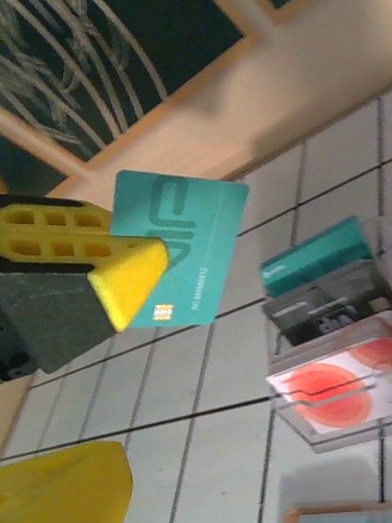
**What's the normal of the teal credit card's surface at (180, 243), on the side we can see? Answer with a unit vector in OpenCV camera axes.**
(0.19, 0.57, -0.80)

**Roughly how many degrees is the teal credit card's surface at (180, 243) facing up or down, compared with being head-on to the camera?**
Down by 33°

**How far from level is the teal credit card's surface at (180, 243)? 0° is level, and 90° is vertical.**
86°

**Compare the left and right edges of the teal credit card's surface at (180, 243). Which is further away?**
Right

